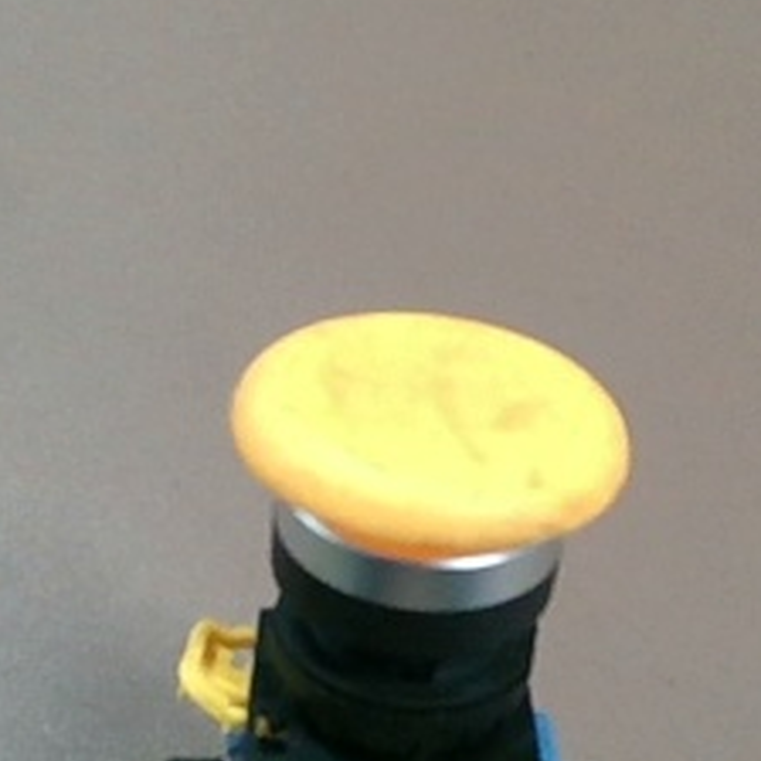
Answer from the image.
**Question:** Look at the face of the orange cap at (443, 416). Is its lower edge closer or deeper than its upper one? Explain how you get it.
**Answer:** Normal (right, down, forward): (0.06, -0.81, -0.59)
Result: closer

